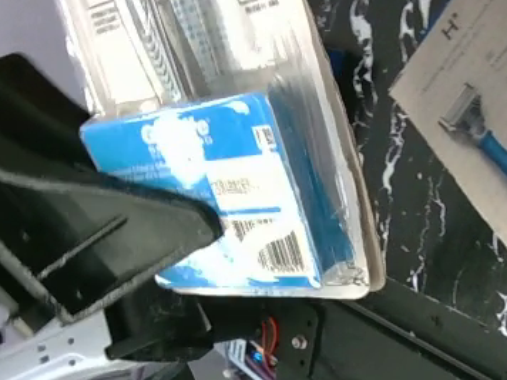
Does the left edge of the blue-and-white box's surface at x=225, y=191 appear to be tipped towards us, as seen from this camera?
No
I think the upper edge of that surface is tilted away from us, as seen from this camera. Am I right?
No
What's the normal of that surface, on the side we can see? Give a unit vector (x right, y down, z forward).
[-0.51, 0.42, -0.75]
